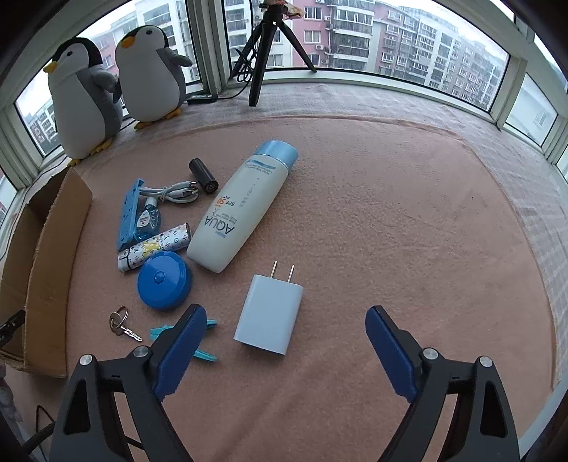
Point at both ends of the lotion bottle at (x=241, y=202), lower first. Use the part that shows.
(x=202, y=266) and (x=285, y=141)
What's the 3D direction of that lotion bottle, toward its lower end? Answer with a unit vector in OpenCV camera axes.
(-0.42, 0.80, -0.42)
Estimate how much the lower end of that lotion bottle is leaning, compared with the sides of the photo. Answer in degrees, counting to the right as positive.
-34
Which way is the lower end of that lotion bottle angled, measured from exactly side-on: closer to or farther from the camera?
Closer
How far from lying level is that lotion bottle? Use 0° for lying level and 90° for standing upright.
5 degrees
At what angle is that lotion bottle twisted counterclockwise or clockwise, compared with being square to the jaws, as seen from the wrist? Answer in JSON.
{"direction": "CW", "degrees": 30}
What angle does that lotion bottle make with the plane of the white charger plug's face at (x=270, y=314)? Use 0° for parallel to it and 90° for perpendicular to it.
4 degrees
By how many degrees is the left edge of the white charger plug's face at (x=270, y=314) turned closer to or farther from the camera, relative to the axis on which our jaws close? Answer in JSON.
{"direction": "farther", "degrees": 1}
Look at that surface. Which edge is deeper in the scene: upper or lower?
Upper
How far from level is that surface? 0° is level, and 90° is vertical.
1 degree
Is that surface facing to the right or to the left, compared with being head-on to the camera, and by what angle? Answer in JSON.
{"direction": "left", "degrees": 5}
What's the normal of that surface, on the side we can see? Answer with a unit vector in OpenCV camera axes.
(-0.02, -0.54, -0.84)
